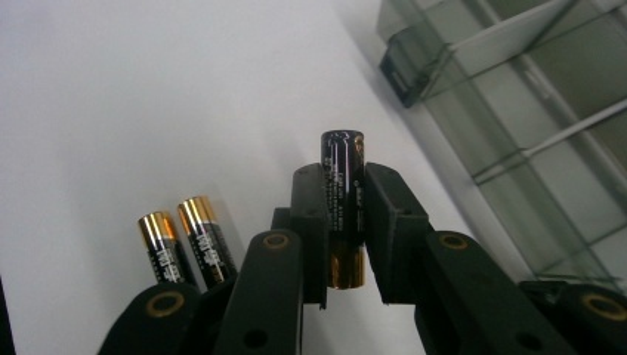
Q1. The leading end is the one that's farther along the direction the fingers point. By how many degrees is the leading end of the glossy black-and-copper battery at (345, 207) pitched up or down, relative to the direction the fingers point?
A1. 70 degrees up

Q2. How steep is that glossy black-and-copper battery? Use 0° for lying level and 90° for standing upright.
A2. 12 degrees

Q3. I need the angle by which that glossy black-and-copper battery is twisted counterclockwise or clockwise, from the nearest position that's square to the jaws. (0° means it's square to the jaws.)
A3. 3 degrees counterclockwise

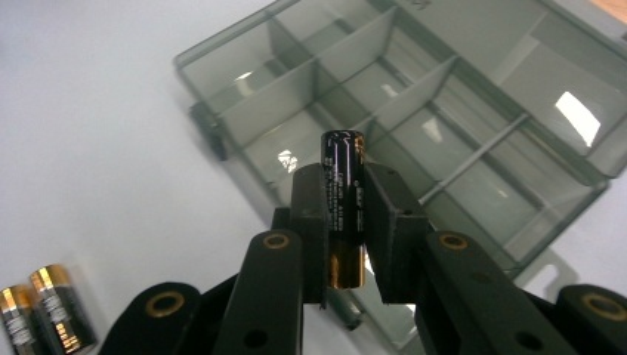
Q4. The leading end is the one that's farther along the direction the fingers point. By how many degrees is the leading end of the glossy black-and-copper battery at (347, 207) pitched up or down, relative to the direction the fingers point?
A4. 64 degrees up

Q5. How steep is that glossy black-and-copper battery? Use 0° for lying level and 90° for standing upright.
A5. 13 degrees

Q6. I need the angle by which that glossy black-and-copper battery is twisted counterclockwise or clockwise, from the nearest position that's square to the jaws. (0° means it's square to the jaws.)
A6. 0 degrees

